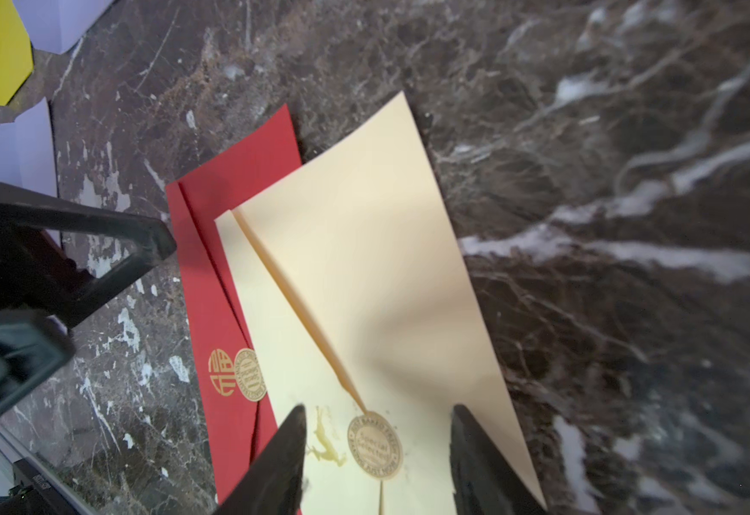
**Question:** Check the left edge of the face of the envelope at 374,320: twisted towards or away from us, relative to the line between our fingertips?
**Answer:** away

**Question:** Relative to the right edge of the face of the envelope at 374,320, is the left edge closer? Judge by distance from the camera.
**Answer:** no

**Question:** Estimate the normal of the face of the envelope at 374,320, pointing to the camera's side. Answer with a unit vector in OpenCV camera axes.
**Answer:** [-0.45, 0.06, -0.89]

